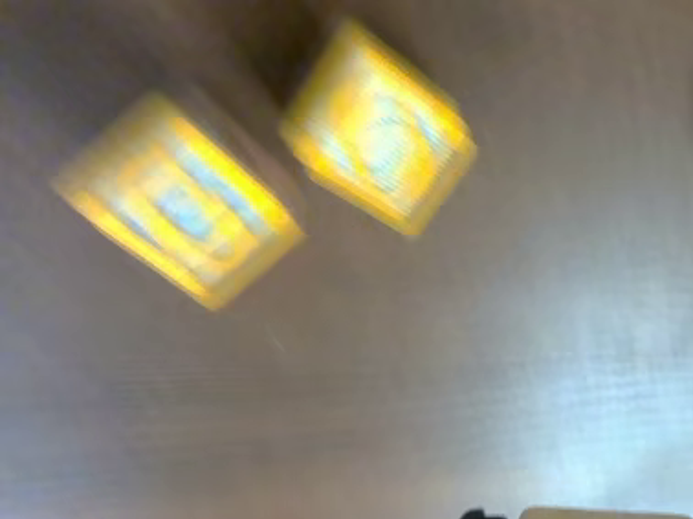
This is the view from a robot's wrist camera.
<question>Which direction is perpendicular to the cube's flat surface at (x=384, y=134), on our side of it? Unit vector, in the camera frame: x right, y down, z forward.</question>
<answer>x=0.04, y=0.40, z=-0.91</answer>
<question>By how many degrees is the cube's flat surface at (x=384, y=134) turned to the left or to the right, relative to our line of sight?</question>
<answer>5 degrees right</answer>
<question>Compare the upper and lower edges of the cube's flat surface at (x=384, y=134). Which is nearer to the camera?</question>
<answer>Upper</answer>
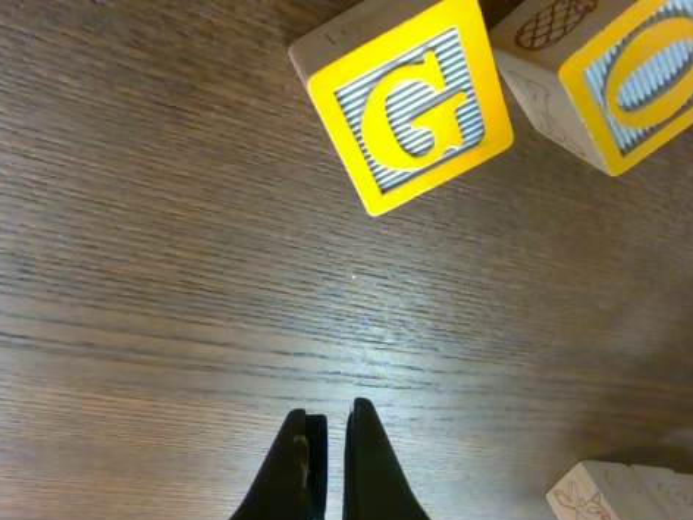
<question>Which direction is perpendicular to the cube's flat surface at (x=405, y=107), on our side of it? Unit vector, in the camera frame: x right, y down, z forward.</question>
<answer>x=0.20, y=0.52, z=-0.83</answer>
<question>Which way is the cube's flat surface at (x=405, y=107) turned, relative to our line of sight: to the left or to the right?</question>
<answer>Right</answer>
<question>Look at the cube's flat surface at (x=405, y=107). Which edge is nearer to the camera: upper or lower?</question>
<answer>Upper</answer>
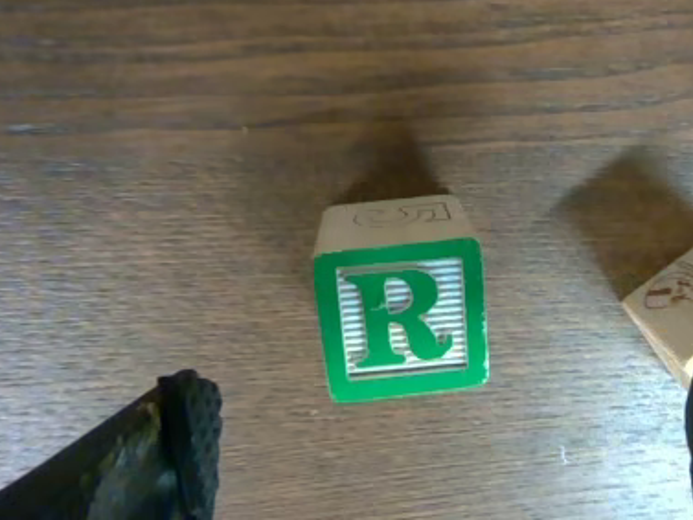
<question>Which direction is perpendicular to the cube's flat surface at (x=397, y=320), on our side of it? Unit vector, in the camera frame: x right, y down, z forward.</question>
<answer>x=-0.06, y=0.32, z=-0.94</answer>
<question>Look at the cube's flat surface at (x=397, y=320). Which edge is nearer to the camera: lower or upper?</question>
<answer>Upper</answer>
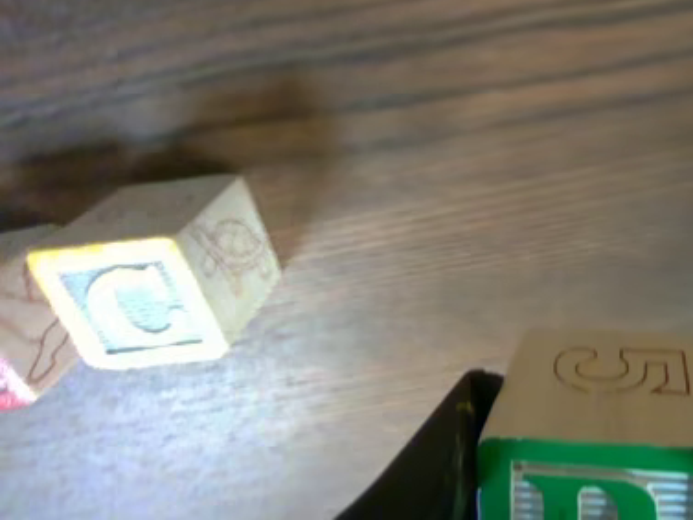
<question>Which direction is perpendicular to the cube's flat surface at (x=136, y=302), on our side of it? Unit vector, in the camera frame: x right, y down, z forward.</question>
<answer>x=-0.27, y=0.52, z=-0.81</answer>
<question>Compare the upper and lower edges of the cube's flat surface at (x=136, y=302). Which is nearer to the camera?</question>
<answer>Upper</answer>
